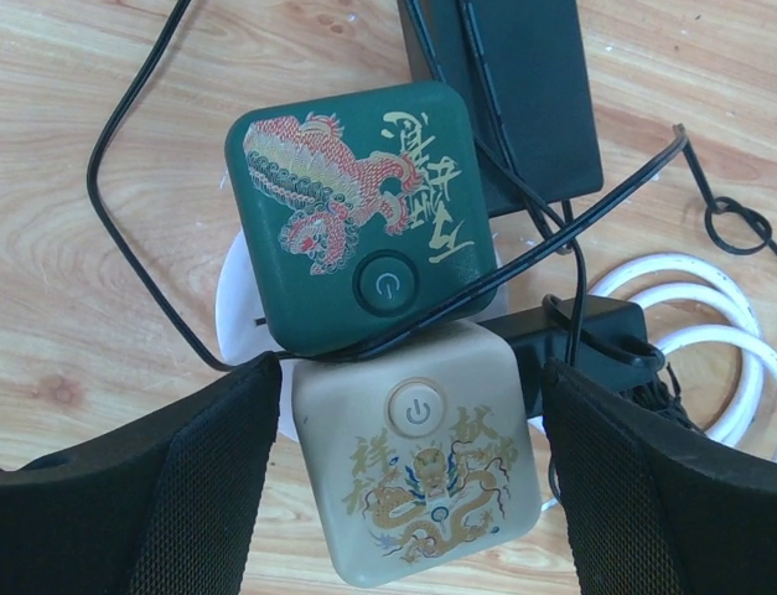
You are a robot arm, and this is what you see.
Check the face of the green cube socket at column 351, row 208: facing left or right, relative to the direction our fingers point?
right
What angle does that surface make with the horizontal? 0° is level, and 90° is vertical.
0 degrees
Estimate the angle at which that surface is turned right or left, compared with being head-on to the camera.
right by 5 degrees
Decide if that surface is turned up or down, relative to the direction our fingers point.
up
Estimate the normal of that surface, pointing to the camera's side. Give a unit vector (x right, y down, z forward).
[0.15, 0.10, -0.98]
